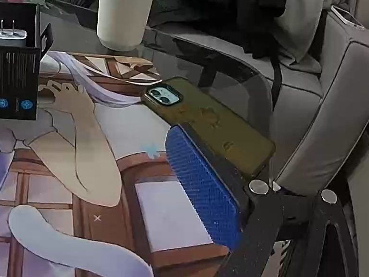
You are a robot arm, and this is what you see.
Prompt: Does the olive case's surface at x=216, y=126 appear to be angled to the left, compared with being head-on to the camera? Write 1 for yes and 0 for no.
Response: 0

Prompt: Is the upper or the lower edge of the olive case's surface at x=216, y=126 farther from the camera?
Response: upper

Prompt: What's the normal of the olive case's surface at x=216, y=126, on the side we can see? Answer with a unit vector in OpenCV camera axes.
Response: x=0.33, y=-0.72, z=-0.61

